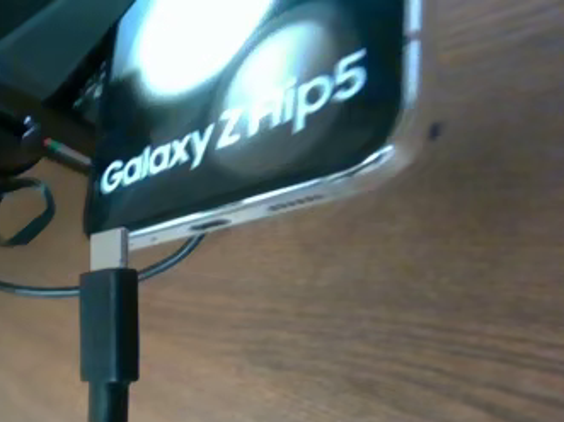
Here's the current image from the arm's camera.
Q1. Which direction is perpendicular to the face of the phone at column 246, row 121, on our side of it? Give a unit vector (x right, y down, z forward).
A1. x=-0.56, y=-0.34, z=-0.75

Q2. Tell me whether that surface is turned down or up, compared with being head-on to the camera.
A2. up

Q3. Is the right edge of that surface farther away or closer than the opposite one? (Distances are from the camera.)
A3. closer

